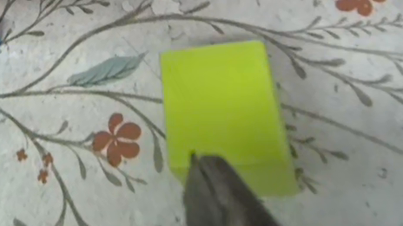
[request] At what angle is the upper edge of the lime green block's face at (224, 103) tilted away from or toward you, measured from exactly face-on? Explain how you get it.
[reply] Normal (right, down, forward): [-0.16, -0.31, -0.94]
Result: 19 degrees away from me
